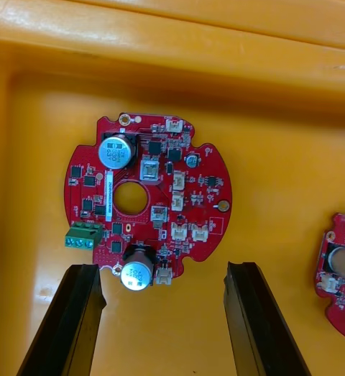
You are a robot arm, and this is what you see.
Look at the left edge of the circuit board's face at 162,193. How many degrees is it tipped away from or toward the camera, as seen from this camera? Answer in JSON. {"direction": "away", "degrees": 5}
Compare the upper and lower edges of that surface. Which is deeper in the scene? lower
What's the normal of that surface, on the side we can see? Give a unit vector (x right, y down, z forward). (-0.04, 0.28, -0.96)
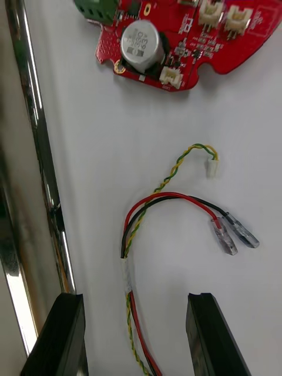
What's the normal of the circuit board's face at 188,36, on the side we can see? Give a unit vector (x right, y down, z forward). (-0.29, 0.19, -0.94)
